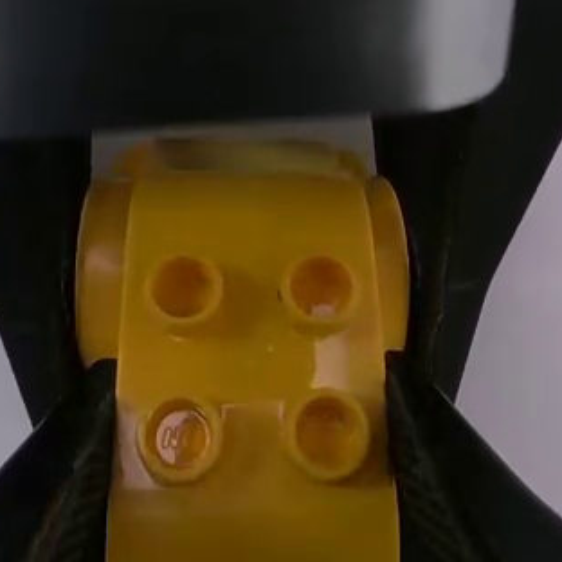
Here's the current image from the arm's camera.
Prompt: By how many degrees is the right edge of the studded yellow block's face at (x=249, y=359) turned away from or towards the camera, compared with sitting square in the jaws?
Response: away by 3°

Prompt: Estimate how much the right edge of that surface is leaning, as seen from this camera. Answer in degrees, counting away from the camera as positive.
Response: 2

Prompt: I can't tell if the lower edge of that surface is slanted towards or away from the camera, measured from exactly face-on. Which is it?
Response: towards

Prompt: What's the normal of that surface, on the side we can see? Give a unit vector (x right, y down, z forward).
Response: x=0.08, y=-0.36, z=-0.93

